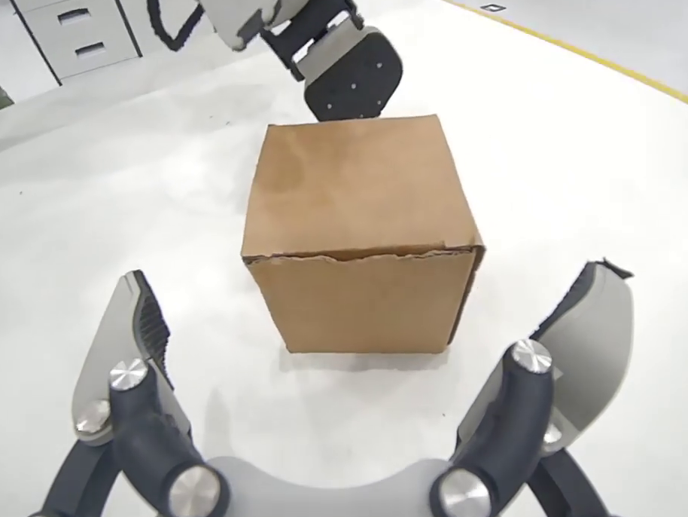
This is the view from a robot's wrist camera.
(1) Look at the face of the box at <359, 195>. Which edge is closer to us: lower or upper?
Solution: The lower edge.
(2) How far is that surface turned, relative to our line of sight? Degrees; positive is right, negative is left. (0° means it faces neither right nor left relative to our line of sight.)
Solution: -5
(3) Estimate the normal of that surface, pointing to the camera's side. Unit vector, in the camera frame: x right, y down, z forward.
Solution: [-0.10, -0.57, -0.82]
